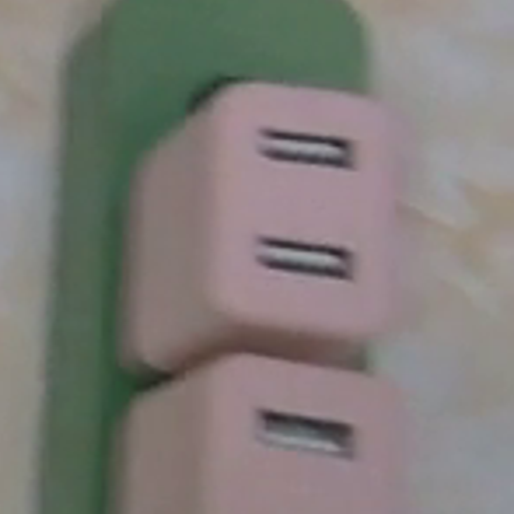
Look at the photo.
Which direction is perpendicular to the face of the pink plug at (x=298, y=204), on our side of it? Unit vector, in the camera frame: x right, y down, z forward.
[0.34, -0.32, -0.89]

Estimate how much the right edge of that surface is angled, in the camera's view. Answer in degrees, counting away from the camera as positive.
22

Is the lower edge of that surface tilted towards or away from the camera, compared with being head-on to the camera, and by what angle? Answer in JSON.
{"direction": "towards", "degrees": 22}

